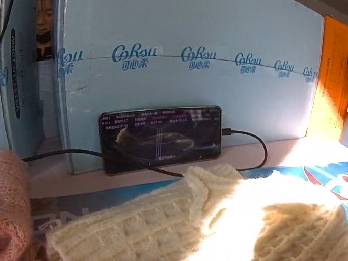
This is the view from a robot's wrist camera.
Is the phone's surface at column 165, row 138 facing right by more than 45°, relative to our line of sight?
no
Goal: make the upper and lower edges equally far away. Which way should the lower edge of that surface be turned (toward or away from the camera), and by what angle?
turn it toward the camera by 6°
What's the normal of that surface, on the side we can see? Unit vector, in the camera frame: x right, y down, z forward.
x=0.39, y=0.06, z=-0.92
